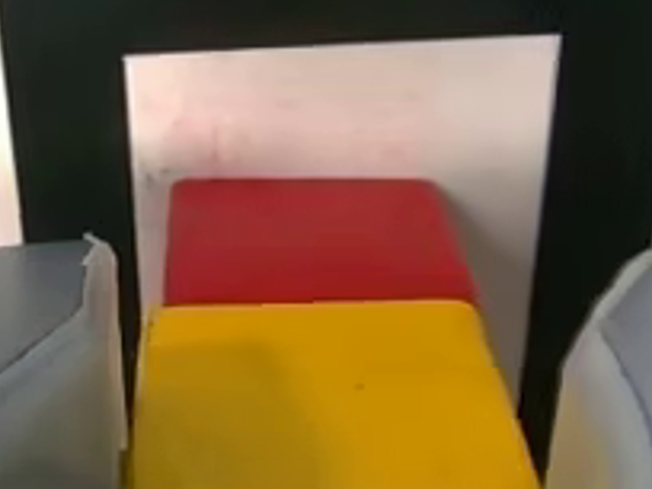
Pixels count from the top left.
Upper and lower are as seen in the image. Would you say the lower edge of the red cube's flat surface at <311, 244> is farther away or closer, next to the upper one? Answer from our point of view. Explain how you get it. Normal (right, down, forward): (0.05, -0.93, -0.36)
Result: Closer.
